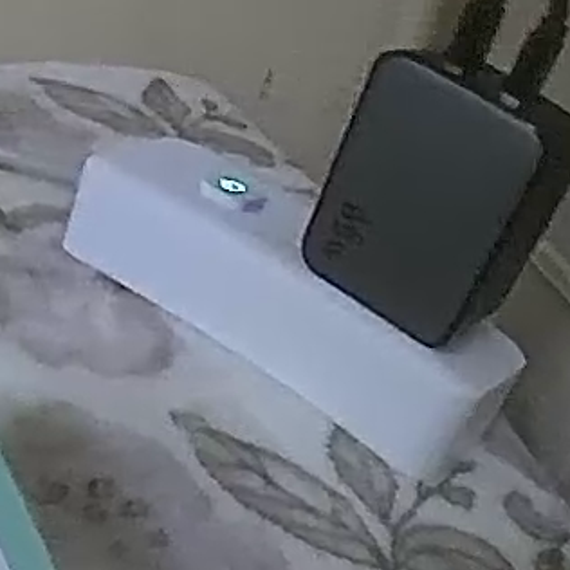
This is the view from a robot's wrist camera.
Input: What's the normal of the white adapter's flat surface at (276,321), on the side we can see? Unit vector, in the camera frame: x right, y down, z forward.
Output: [-0.44, 0.16, -0.88]
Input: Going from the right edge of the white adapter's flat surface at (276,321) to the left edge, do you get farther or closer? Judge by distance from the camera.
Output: farther
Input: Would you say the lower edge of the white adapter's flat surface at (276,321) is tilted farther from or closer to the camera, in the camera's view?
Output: farther
